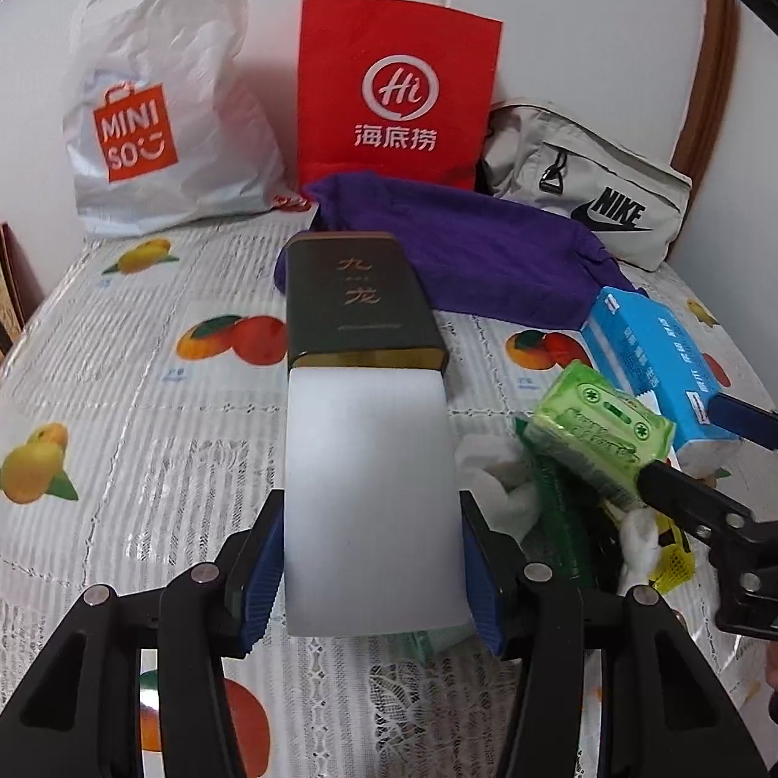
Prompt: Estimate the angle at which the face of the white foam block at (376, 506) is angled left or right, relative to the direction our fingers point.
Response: 7 deg right

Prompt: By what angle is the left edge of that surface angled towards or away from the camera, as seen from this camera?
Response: 7 deg towards the camera

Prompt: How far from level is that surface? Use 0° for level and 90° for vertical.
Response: 16 deg

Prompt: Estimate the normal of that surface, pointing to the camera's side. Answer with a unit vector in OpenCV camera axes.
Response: [0.15, -0.41, -0.90]

